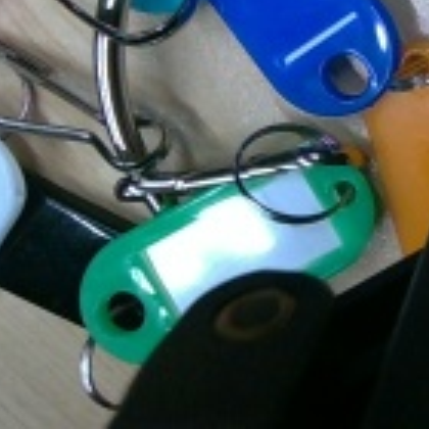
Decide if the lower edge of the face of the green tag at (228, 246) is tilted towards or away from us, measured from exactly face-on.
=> Away
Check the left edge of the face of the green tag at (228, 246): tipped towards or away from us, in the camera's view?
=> Away
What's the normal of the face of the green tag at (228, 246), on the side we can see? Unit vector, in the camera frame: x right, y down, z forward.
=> x=-0.45, y=0.32, z=-0.84
